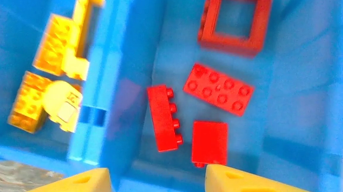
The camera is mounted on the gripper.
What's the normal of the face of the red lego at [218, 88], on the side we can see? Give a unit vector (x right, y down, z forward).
x=-0.10, y=-0.06, z=-0.99
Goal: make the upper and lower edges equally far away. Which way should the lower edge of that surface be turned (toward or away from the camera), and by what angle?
Turn it 5 deg away from the camera
